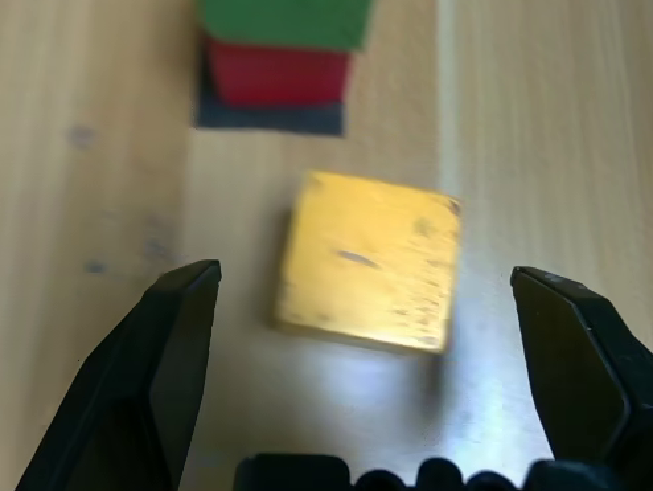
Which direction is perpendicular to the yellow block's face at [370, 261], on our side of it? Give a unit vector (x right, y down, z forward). (0.05, -0.26, -0.97)
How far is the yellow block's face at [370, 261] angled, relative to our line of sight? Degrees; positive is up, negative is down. 13
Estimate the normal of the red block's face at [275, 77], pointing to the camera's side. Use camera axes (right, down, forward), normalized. (0.06, 0.95, -0.31)
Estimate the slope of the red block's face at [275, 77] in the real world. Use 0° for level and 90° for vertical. 87°.
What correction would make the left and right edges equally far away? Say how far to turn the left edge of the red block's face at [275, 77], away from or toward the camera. Turn it 1° away from the camera.
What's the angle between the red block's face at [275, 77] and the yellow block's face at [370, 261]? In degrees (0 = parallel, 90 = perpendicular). 87°.
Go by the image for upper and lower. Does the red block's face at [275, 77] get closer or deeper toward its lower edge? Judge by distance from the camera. Deeper.
